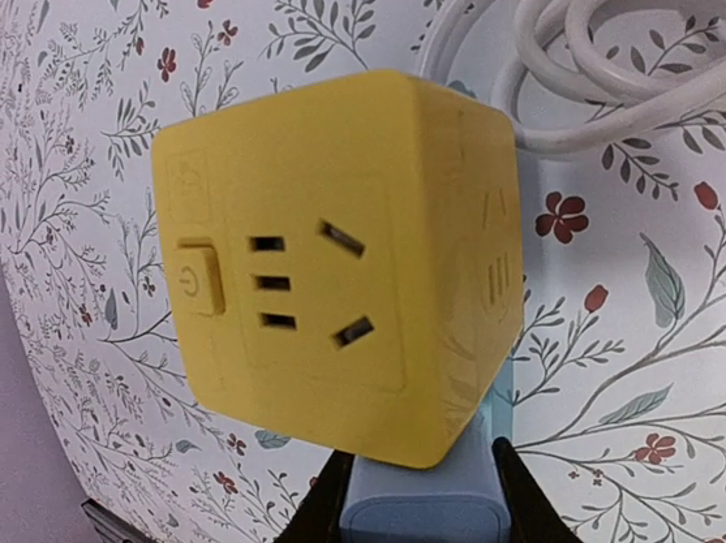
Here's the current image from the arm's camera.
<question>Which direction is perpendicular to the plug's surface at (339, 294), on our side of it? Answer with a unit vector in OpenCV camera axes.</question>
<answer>[-0.48, 0.22, -0.85]</answer>
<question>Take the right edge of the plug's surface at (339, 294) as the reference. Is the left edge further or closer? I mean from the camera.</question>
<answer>further</answer>
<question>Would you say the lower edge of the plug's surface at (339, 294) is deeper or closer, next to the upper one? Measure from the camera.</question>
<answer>deeper</answer>
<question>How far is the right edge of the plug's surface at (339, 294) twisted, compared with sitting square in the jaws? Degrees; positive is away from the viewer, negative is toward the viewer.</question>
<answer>-22</answer>
